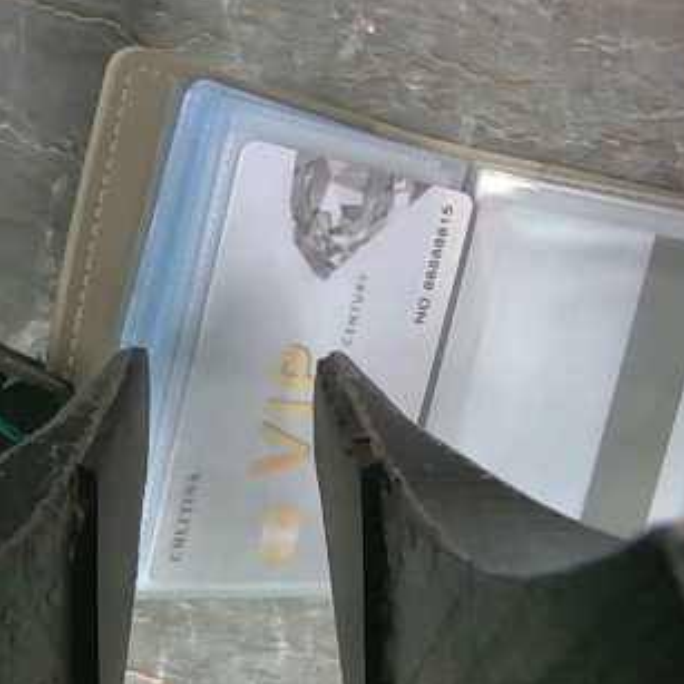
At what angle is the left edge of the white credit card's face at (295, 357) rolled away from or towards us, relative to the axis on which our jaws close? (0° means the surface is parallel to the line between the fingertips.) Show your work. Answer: Normal (right, down, forward): [0.49, 0.32, -0.81]
Line between the fingertips: [0.99, -0.01, 0.12]
Result: 22° towards
